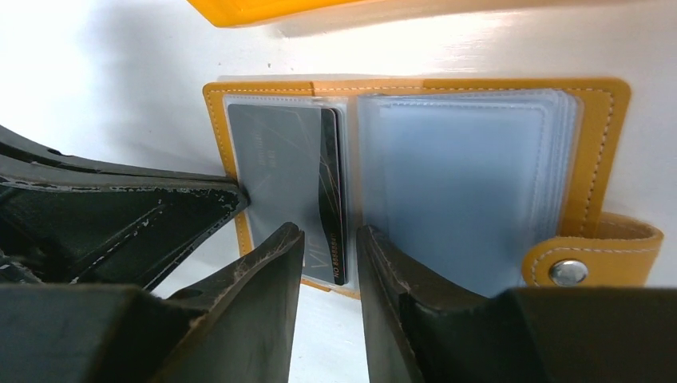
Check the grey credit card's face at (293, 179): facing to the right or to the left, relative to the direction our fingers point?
Left
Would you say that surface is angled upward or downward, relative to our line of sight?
Down
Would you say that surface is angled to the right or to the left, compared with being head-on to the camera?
Left
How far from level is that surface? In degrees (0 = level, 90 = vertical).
1°
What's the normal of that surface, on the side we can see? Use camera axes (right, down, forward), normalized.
[-0.46, 0.37, -0.81]
